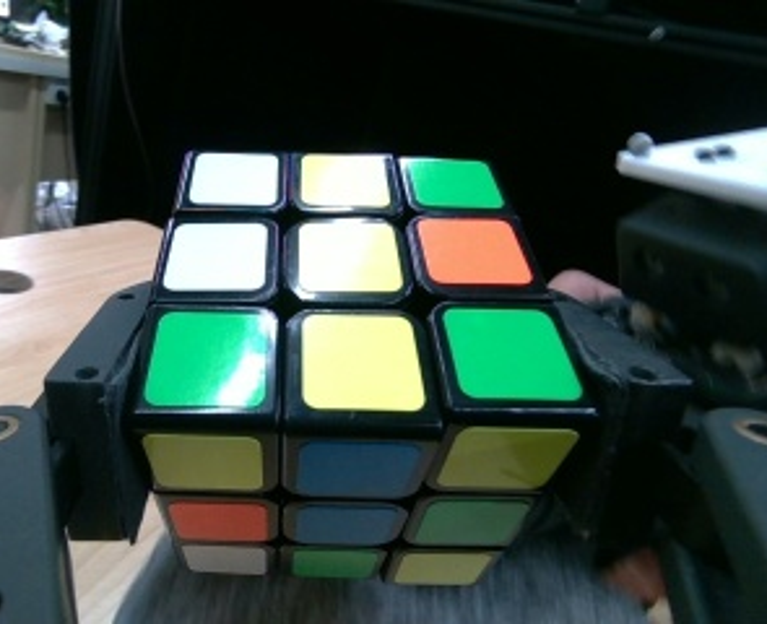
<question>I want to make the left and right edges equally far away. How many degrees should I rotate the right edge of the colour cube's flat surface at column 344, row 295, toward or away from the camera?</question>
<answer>Turn it 6 degrees toward the camera.</answer>
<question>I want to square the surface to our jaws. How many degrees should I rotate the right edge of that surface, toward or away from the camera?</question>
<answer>Turn it 1 degree away from the camera.</answer>
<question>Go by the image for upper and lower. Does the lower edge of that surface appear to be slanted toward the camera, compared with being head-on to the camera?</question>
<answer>Yes.</answer>
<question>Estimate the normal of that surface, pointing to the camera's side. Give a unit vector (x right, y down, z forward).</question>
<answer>x=0.12, y=-0.64, z=-0.76</answer>
